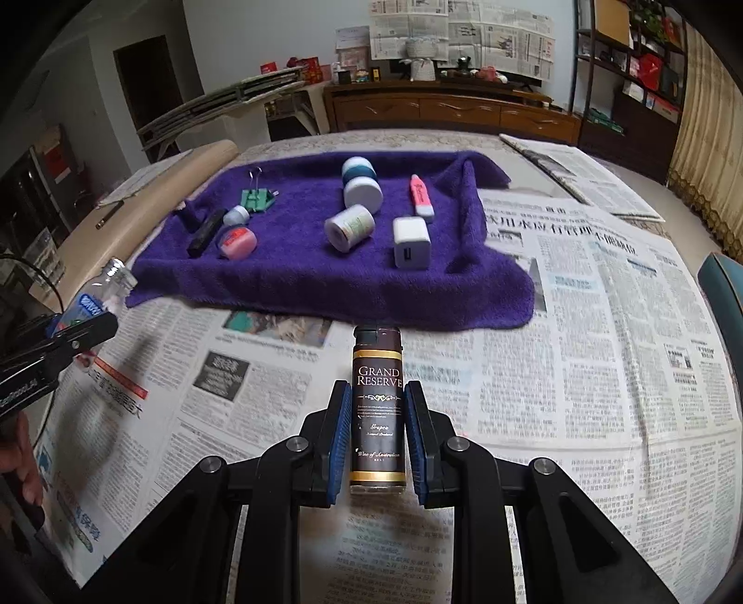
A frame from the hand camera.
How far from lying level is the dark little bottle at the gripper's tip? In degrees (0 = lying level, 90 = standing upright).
4 degrees
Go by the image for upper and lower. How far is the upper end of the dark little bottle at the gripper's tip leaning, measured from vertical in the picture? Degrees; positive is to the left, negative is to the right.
1
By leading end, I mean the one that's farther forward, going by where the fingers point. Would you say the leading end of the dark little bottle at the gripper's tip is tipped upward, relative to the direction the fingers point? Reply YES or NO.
YES
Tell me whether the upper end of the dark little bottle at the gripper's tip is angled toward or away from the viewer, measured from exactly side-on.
Away from the viewer
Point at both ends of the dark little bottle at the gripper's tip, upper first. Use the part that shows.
376,325 and 379,492
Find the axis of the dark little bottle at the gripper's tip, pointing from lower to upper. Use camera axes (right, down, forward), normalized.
x=0.00, y=-0.80, z=0.60
